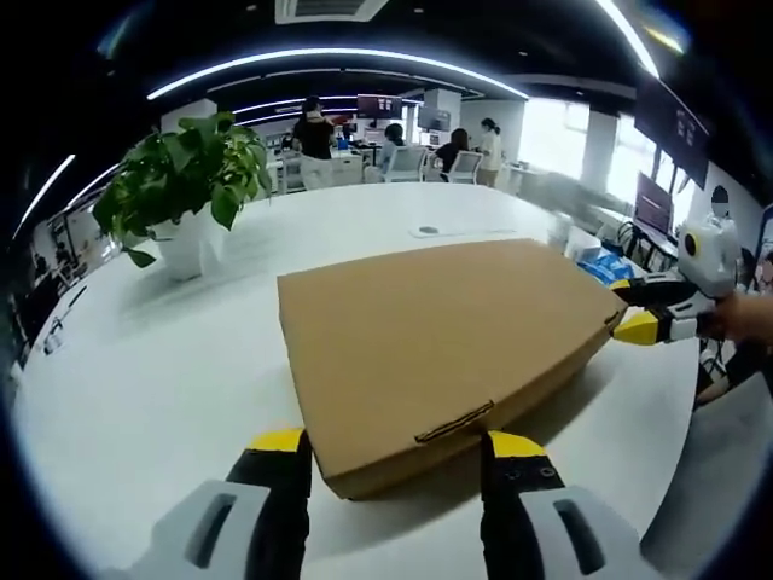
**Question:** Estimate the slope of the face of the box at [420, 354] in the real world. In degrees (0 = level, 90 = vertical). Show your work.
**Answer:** Normal (right, down, forward): (0.01, -0.83, -0.56)
Up: (0.02, -0.83, -0.55)
Result: 1°

